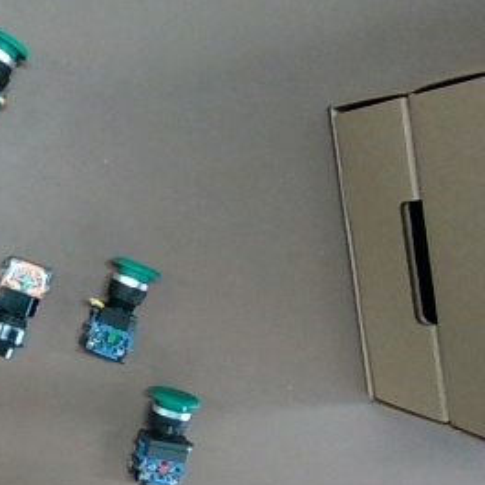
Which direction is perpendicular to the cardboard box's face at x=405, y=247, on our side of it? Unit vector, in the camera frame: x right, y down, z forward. [-0.89, 0.18, -0.41]
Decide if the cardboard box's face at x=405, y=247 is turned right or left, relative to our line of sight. left
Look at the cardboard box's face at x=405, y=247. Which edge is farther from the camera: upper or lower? lower
